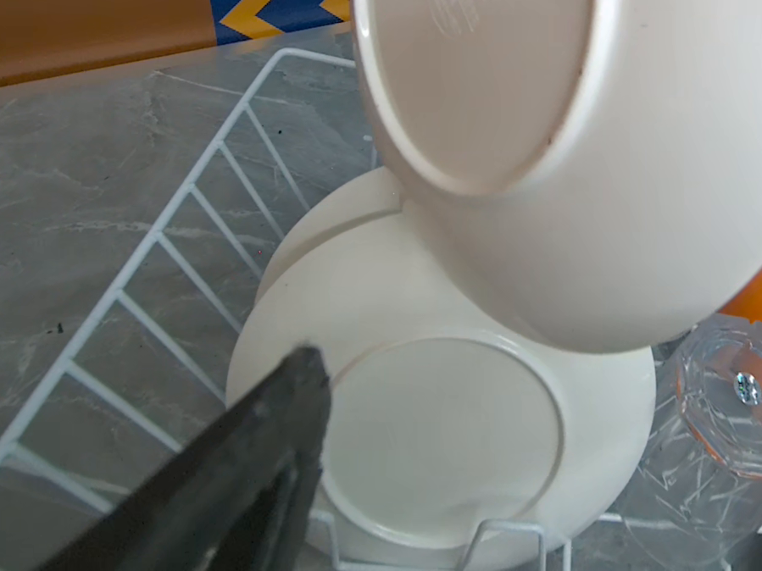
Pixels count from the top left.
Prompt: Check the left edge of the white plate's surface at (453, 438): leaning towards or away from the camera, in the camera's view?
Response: away

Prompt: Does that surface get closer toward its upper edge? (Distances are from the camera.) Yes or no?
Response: yes

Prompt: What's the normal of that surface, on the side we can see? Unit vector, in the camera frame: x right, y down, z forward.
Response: [-0.27, 0.59, -0.76]

